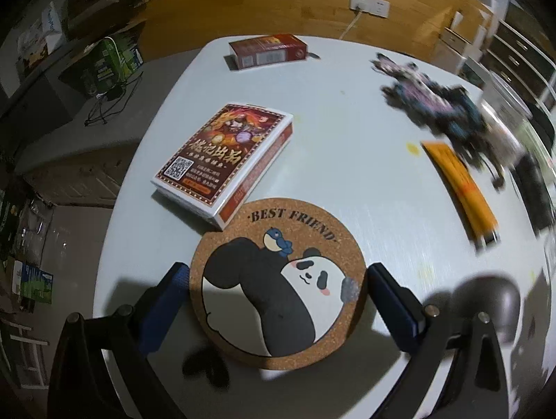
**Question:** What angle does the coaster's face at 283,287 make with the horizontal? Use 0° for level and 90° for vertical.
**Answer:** 2°

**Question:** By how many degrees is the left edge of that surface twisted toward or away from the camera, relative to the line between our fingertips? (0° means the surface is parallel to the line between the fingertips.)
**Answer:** away from the camera by 2°

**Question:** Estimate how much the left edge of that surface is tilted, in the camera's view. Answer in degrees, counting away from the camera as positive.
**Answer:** 0

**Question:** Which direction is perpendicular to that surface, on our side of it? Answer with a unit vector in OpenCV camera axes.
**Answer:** [-0.02, -0.46, -0.89]

